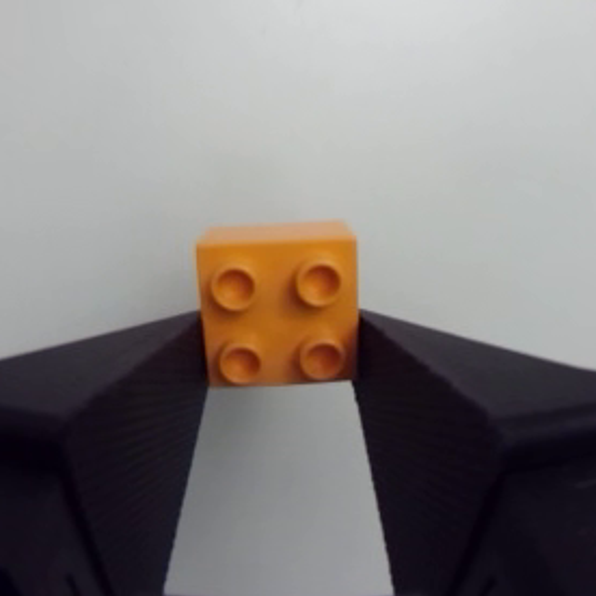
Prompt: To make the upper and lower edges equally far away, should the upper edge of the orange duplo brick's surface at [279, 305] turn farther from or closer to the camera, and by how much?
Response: Turn it farther from the camera by 15 degrees.

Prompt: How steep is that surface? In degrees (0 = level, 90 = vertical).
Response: 4 degrees.

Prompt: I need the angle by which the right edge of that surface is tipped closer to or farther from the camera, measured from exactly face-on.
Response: Farther from the camera by 1 degree.

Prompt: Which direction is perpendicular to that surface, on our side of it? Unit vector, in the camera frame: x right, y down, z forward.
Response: (0.05, 0.24, -0.97)

